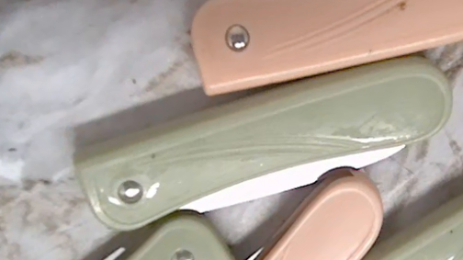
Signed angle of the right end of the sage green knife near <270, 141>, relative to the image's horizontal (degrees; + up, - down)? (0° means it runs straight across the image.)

16

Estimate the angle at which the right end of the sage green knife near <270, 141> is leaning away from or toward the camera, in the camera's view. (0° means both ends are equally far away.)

6° away from the camera

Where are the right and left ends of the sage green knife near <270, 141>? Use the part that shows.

<449, 88> and <83, 196>

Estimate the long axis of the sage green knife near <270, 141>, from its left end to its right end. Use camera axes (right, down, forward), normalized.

x=0.96, y=-0.27, z=0.04

